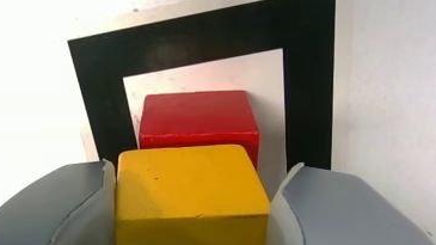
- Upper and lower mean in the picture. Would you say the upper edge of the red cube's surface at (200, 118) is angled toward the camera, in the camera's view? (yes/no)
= no
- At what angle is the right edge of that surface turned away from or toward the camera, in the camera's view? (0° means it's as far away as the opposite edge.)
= toward the camera by 2°
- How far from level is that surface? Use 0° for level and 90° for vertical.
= 89°
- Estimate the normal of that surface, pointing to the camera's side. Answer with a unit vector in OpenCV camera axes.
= (0.00, -0.92, -0.39)
